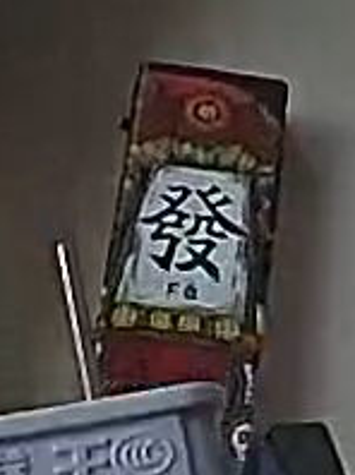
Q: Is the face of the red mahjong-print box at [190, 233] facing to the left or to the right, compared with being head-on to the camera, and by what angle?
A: 7 deg right
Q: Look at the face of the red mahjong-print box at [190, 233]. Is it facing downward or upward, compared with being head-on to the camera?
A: up
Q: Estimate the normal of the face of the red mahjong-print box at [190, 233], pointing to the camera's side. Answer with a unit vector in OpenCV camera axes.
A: (0.10, -0.51, -0.86)
